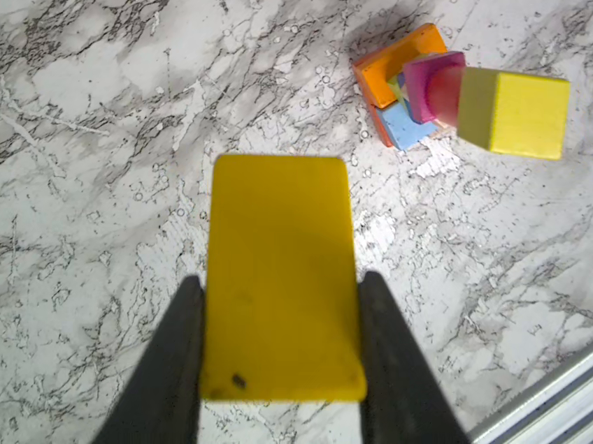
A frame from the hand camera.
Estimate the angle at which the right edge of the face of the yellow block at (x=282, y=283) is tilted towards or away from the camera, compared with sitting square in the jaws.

towards by 1°

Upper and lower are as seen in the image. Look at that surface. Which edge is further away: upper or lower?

upper

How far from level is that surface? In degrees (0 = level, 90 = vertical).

40°

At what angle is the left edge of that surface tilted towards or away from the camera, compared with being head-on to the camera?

0°

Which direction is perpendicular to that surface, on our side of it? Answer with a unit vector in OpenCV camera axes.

(0.03, -0.29, -0.96)

